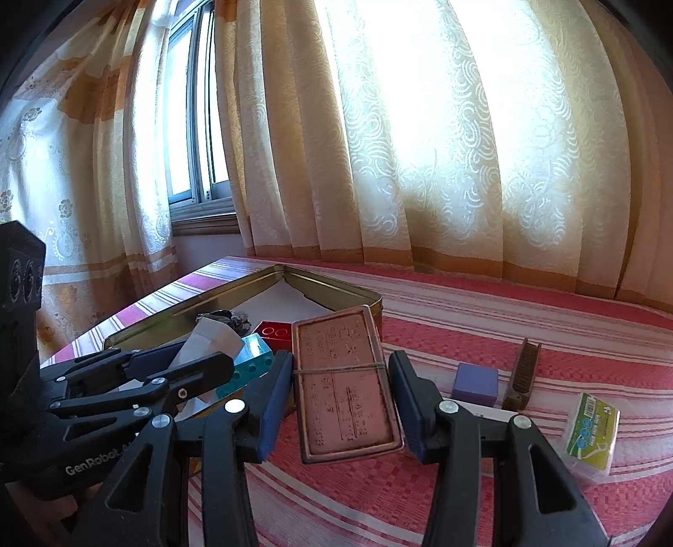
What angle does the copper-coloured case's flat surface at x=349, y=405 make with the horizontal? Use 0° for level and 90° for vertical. 26°
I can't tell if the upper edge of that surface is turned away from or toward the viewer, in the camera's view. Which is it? away
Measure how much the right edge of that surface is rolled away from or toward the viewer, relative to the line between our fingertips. 11° toward
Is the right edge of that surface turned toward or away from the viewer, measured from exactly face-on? toward
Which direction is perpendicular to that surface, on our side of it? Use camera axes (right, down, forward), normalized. (-0.20, -0.67, -0.71)
